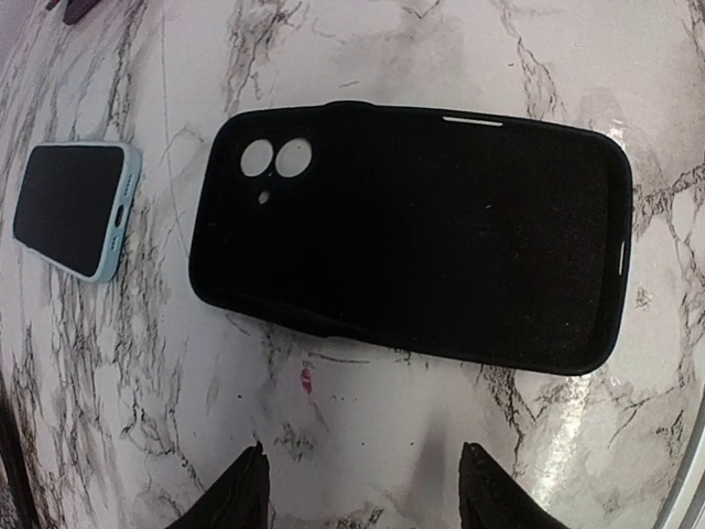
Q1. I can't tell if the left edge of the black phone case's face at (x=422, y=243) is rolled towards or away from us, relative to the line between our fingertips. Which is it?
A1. away

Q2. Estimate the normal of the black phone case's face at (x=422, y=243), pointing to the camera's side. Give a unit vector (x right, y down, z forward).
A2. x=-0.31, y=-0.07, z=-0.95

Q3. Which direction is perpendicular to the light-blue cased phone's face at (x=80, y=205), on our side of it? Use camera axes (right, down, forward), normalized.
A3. x=-0.30, y=-0.07, z=-0.95

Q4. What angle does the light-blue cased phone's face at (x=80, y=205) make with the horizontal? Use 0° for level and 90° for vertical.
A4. 1°

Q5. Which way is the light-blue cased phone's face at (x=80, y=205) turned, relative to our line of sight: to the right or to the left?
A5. left

